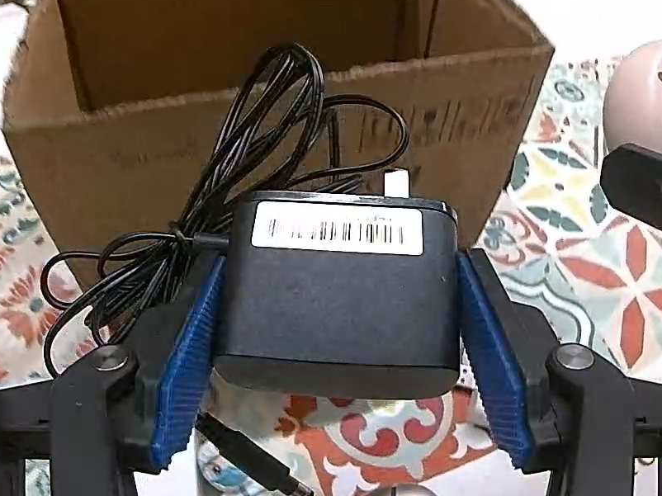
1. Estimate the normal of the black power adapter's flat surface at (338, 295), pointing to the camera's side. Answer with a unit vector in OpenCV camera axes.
x=0.04, y=-0.31, z=-0.95
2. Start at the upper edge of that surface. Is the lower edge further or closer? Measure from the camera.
closer
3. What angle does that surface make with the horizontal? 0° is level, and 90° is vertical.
16°
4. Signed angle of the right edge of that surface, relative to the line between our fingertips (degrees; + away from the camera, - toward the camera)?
3
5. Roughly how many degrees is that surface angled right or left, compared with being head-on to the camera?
3° right
